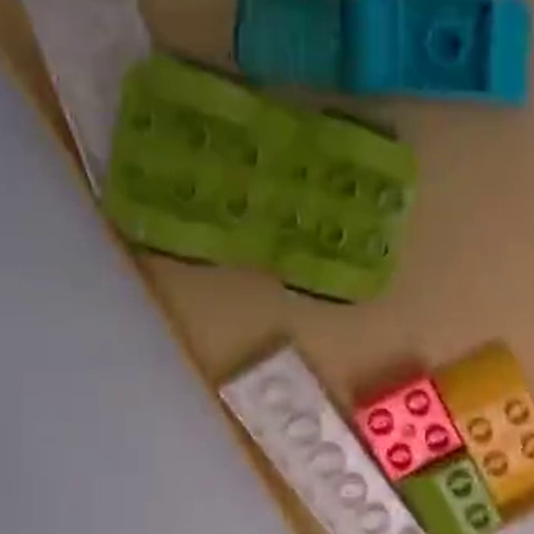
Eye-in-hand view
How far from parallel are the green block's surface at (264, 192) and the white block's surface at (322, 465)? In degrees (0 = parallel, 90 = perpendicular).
11 degrees.
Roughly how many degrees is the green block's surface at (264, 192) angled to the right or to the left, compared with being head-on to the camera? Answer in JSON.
{"direction": "none", "degrees": 0}
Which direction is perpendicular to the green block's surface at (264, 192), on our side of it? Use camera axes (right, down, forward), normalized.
[0.00, 0.06, -1.00]
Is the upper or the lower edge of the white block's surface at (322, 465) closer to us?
The upper edge.
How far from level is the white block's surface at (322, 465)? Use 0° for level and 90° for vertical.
3 degrees.
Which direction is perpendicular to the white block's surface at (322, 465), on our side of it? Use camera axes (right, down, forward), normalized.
[-0.18, 0.11, -0.98]
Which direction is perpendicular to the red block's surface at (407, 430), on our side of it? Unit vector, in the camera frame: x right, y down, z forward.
[-0.26, -0.02, -0.97]
